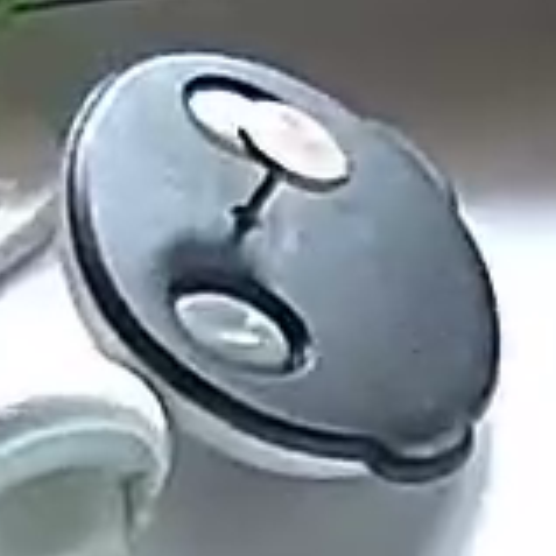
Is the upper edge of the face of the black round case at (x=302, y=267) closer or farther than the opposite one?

farther

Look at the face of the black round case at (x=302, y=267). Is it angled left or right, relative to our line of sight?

right

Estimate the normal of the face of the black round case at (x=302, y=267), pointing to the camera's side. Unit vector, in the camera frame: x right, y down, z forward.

x=0.44, y=-0.66, z=-0.60

